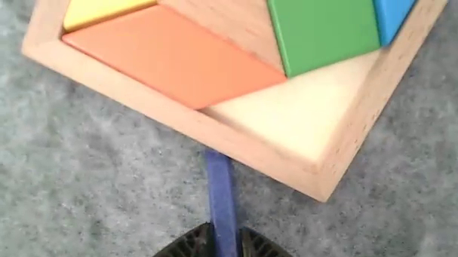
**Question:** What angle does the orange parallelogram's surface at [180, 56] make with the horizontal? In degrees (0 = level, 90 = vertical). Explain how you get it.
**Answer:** Normal (right, down, forward): x=0.07, y=0.10, z=-0.99
Up: x=0.05, y=0.11, z=-0.99
Result: 1 degree

